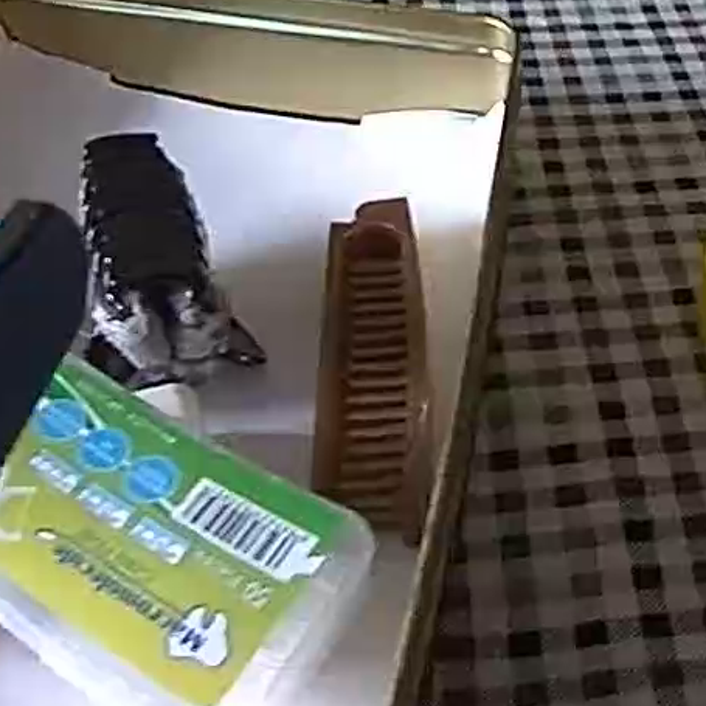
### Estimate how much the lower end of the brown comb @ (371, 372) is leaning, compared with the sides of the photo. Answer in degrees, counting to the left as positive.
-1

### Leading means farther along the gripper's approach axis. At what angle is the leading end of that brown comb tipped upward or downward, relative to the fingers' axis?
Up by 12 deg.

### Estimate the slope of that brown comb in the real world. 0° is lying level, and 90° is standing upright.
1 deg.

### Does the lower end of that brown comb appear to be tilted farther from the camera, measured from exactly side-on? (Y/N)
N

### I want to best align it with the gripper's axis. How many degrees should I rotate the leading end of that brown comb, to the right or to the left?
Turn it right by 4 deg.

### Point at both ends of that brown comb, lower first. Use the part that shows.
(374, 543) and (371, 198)

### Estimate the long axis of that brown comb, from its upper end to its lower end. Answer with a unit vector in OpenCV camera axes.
[-0.02, 0.79, -0.61]

